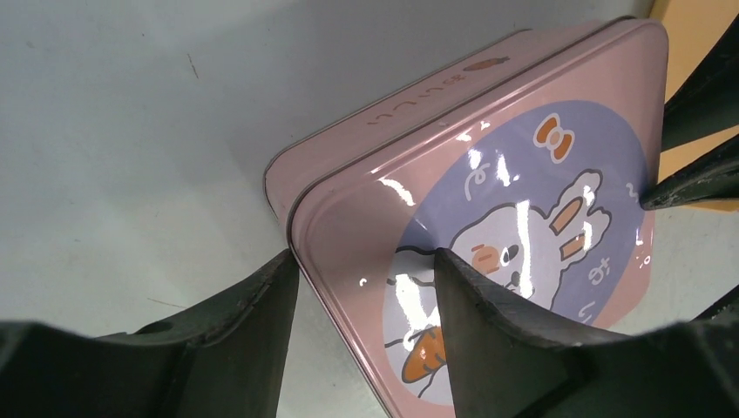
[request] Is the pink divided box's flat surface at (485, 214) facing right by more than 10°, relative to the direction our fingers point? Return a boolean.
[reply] True
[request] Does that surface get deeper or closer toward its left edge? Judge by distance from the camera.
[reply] Closer
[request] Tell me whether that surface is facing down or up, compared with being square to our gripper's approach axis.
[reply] Up
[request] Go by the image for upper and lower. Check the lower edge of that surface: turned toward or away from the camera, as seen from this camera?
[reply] Away
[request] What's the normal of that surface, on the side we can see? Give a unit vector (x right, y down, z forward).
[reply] x=0.40, y=0.34, z=-0.85
